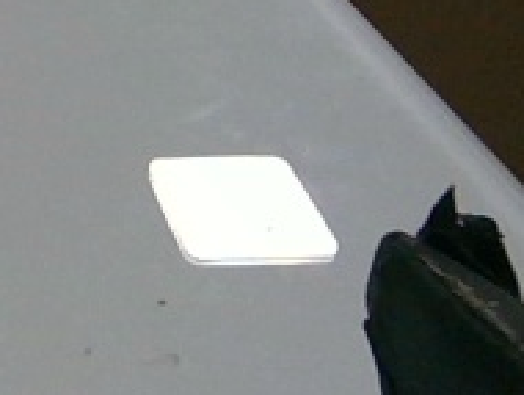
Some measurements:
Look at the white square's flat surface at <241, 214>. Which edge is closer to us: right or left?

left

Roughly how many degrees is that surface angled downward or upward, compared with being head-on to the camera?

up by 53°

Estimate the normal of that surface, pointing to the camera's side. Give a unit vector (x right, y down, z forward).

(0.22, -0.79, -0.58)

